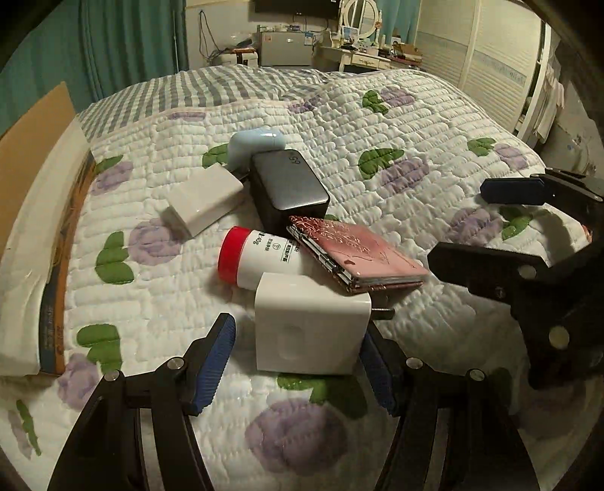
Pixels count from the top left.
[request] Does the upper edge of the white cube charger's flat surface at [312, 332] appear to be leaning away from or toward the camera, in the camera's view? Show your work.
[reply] Normal (right, down, forward): (-0.04, 0.25, -0.97)
Result: Toward the camera.
